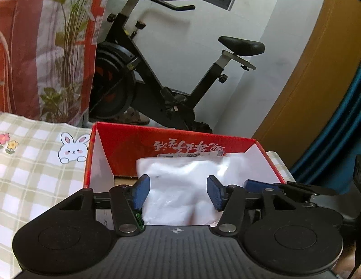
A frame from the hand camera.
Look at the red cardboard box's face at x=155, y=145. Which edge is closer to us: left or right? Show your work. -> Normal (right, down, forward): x=0.26, y=0.65, z=-0.72
Result: the left edge
